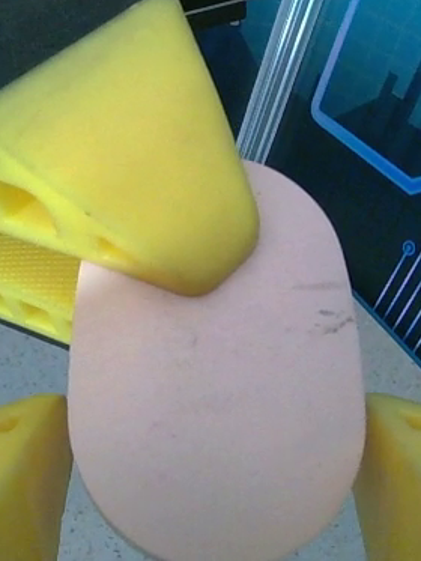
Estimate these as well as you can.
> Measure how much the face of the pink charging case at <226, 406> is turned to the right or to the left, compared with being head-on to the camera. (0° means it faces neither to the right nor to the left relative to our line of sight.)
7 degrees right
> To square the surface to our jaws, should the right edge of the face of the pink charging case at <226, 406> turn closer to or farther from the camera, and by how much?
turn it 5 degrees closer to the camera
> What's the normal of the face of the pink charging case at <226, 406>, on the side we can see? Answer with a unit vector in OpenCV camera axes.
(0.09, -0.27, -0.96)
